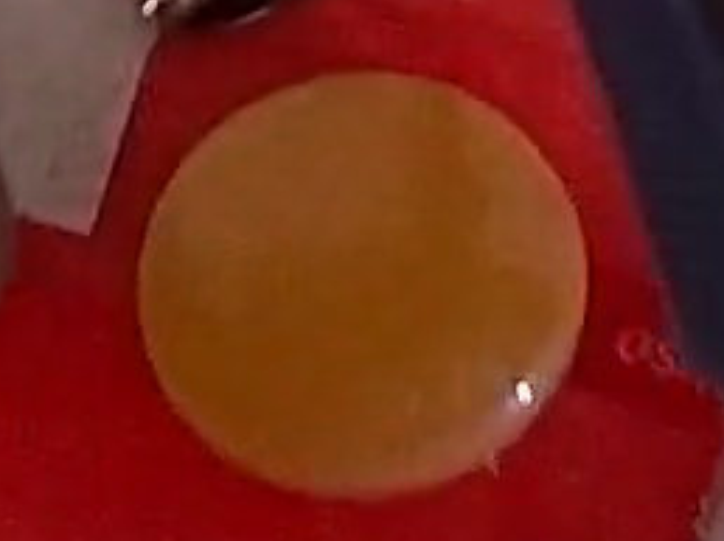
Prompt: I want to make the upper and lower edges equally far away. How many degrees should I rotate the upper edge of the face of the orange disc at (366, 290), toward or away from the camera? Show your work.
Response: Normal (right, down, forward): [0.06, 0.04, -1.00]
Result: Turn it away from the camera by 3°.

